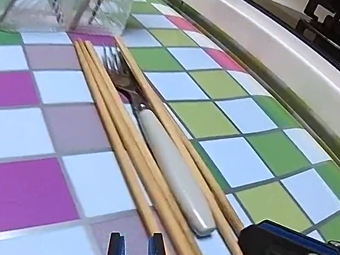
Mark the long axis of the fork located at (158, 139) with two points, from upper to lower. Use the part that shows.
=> (104, 46) and (210, 234)
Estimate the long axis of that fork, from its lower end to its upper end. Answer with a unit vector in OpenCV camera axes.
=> (-0.39, -0.62, 0.68)
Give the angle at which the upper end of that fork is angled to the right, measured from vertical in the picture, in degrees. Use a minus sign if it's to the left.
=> -30
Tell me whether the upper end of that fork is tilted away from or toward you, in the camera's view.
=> Away
